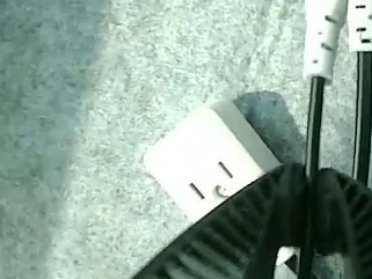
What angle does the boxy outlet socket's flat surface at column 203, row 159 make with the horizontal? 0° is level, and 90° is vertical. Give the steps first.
Normal (right, down, forward): [-0.46, 0.11, -0.88]
Up: [-0.48, 0.14, -0.86]
Result: 3 deg
